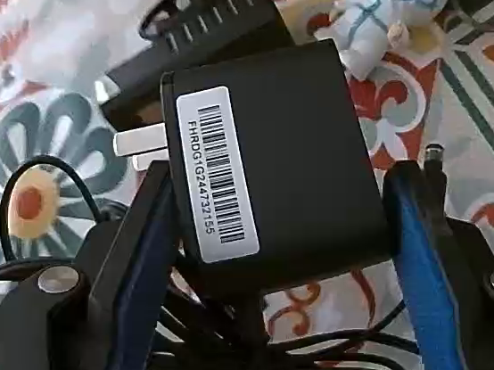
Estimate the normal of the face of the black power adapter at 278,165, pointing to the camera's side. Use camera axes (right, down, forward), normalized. [-0.14, -0.35, -0.93]
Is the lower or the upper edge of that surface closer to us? Lower.
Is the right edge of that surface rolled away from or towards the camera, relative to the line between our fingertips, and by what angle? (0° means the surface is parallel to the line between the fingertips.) 5 deg towards.
